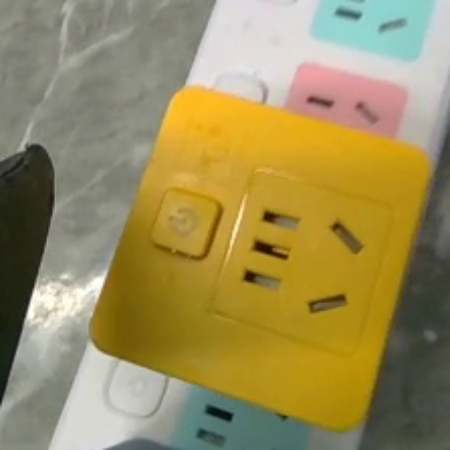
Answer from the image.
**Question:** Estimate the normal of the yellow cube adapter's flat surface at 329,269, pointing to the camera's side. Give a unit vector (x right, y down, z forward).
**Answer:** [-0.24, -0.15, -0.96]

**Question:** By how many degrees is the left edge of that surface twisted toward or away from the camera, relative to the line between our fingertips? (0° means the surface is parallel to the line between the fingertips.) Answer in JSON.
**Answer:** {"direction": "away", "degrees": 8}

